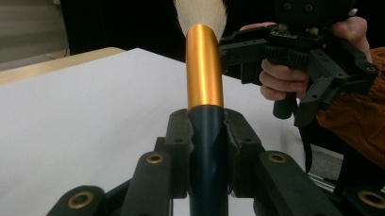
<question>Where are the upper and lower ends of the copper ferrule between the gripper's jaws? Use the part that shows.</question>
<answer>x=200, y=25 and x=208, y=108</answer>
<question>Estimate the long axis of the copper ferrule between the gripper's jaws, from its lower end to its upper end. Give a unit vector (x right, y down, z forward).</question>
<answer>x=-0.06, y=-0.92, z=0.39</answer>
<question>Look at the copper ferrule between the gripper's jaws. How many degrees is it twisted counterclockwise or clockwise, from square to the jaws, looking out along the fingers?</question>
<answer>4 degrees counterclockwise.</answer>
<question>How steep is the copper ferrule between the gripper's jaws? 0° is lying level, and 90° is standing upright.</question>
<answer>35 degrees.</answer>
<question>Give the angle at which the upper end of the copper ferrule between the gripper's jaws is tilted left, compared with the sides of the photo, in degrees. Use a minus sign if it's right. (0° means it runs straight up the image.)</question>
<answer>6</answer>
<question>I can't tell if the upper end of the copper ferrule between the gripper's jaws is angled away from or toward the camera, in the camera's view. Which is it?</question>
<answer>Away from the camera.</answer>
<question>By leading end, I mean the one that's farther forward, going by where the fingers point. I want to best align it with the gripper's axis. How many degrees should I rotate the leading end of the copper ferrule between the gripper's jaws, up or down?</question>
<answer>Turn it 51 degrees down.</answer>
